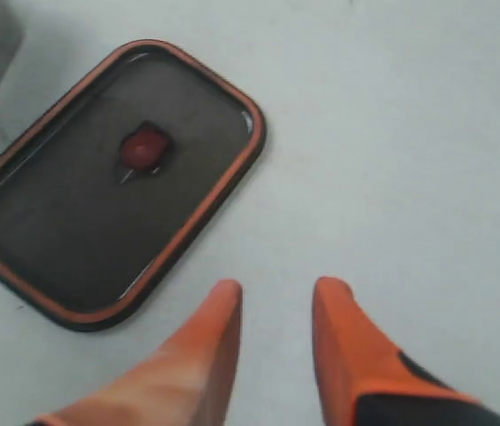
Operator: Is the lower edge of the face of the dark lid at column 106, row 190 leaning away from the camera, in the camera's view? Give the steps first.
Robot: Normal (right, down, forward): [0.07, -0.30, -0.95]
Result: no
